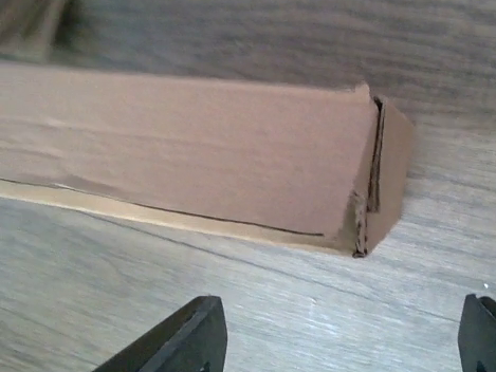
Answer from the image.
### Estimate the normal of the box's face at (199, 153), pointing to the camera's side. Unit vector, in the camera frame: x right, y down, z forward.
x=-0.29, y=-0.54, z=-0.79

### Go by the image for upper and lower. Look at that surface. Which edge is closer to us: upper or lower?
The lower edge

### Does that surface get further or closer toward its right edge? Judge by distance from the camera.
Closer

